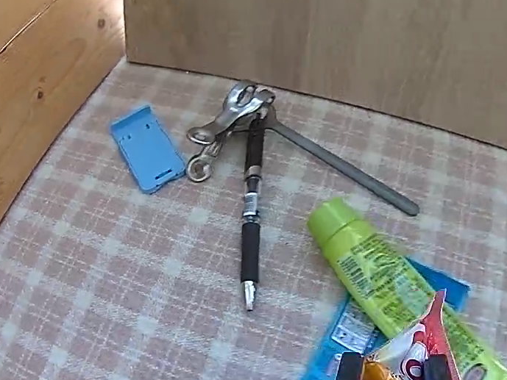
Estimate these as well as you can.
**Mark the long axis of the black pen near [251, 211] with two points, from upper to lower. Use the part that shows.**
[257, 113] and [249, 310]

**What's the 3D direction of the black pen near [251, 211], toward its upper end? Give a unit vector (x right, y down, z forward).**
(0.04, -0.83, 0.56)

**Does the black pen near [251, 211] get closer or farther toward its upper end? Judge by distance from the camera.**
Farther

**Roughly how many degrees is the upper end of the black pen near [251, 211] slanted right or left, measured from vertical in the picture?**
Right by 2 degrees

